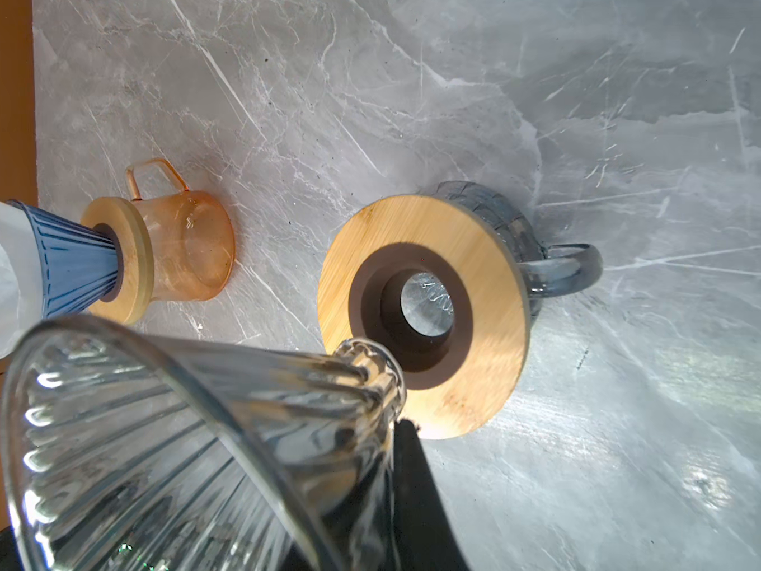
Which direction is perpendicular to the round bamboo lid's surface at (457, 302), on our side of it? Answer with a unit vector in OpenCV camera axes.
[-0.51, 0.16, -0.85]

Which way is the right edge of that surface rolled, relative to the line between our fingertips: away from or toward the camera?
toward

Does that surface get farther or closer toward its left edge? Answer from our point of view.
farther

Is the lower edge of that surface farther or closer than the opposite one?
farther

